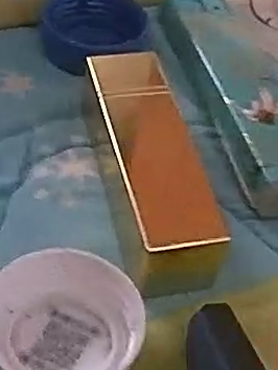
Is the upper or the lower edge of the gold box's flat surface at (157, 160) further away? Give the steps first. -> Normal (right, down, forward): [0.11, -0.64, -0.76]
Result: upper
